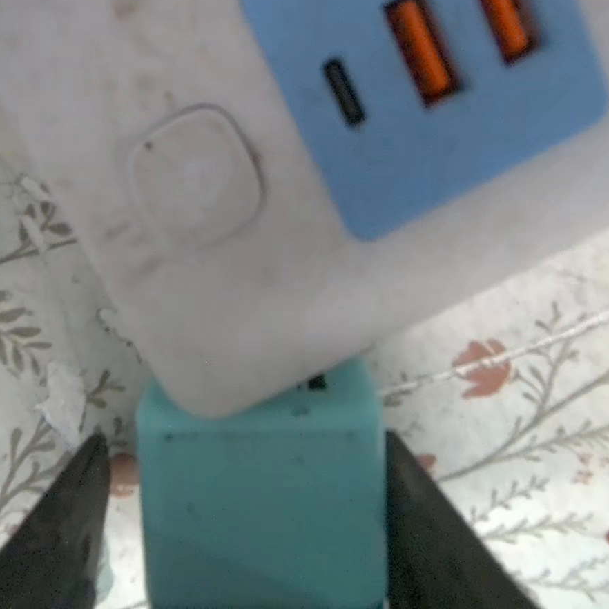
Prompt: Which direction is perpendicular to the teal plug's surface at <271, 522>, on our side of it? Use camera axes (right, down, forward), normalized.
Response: x=0.13, y=0.33, z=-0.93

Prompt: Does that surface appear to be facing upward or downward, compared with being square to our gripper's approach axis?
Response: up

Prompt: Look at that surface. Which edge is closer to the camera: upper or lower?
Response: upper

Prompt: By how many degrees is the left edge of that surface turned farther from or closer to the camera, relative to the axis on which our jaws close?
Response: farther by 1 deg

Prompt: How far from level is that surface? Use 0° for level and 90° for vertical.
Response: 5 deg

